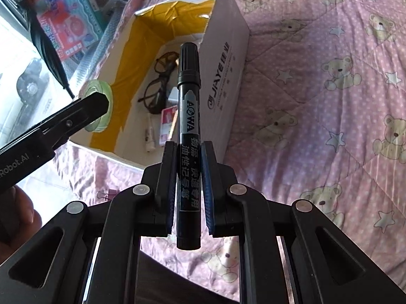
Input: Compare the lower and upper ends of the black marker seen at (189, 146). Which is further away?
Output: upper
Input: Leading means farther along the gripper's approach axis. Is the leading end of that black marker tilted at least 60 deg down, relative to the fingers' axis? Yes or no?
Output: no
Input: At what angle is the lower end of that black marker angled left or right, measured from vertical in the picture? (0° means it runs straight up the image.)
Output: 0 deg
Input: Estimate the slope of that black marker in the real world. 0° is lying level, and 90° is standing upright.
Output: 1 deg
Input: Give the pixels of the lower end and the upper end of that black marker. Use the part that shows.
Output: (188, 249) and (189, 42)
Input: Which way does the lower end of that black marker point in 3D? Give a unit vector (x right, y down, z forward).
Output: x=0.02, y=0.95, z=-0.30
